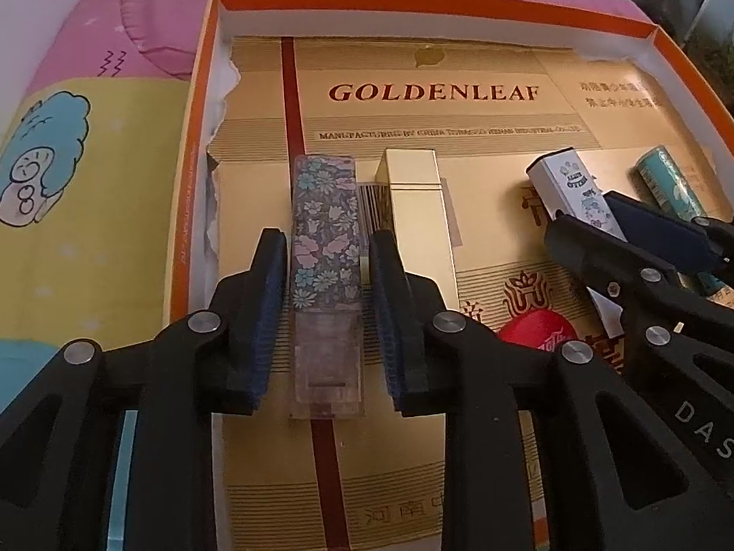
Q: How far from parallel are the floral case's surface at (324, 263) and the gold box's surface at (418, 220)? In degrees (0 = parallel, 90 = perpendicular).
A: 1°
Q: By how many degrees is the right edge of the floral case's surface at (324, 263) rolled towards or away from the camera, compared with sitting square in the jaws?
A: 5° away
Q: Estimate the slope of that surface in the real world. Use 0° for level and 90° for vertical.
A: 5°
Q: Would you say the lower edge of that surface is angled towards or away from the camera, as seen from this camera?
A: towards
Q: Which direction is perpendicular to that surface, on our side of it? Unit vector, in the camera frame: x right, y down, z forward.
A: [0.17, -0.30, -0.94]
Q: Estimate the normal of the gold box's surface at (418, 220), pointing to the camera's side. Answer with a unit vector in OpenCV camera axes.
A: [0.15, -0.29, -0.94]
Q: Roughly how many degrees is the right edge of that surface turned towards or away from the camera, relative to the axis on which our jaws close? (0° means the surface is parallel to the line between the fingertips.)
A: 3° away
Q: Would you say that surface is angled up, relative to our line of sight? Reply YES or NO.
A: YES
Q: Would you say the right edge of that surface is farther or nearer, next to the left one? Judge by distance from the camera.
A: farther
